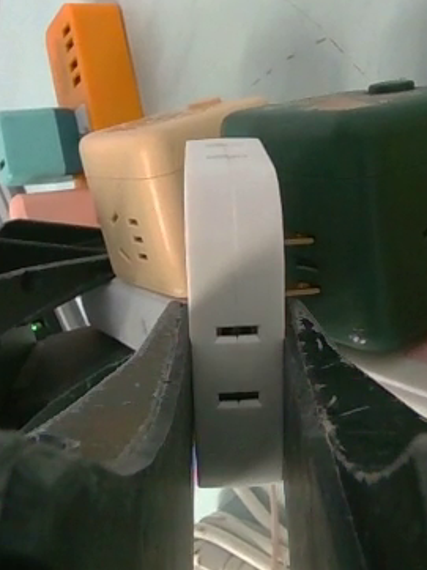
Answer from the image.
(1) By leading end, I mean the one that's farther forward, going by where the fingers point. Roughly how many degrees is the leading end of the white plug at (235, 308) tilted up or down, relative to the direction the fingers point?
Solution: up by 47°
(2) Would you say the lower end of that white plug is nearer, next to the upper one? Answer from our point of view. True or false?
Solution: false
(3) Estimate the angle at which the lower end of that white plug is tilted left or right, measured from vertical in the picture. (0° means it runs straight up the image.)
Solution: 0°
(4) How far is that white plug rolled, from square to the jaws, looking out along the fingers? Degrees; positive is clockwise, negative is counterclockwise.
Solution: -1
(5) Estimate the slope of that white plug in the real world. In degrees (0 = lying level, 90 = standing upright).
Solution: 2°
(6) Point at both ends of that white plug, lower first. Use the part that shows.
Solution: (237, 485) and (234, 139)
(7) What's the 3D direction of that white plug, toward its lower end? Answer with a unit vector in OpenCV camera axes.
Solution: x=0.01, y=0.98, z=0.22
